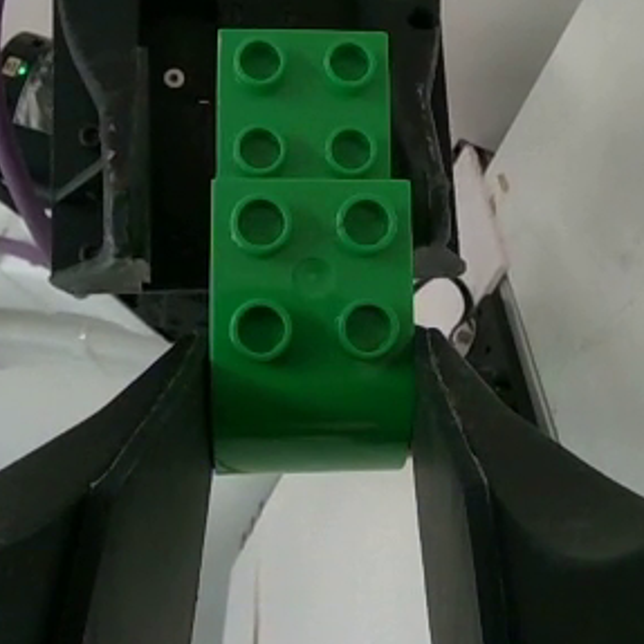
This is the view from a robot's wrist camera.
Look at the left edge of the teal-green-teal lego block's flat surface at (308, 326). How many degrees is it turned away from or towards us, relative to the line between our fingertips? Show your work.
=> Normal (right, down, forward): (0.00, -0.14, -0.99)
Line between the fingertips: (1.00, -0.01, -0.04)
Result: Towards by 2 degrees
